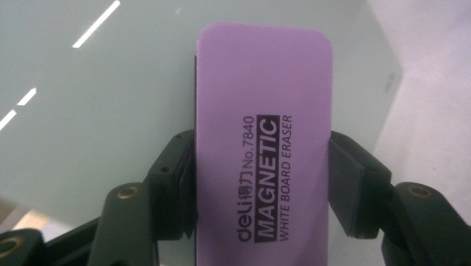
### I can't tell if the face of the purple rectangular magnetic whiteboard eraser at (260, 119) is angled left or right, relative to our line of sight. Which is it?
Right

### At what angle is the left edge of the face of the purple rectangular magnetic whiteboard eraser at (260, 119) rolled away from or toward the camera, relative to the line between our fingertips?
Toward by 6 degrees

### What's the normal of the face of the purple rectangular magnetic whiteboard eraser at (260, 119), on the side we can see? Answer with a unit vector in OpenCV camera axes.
[0.11, 0.03, -0.99]

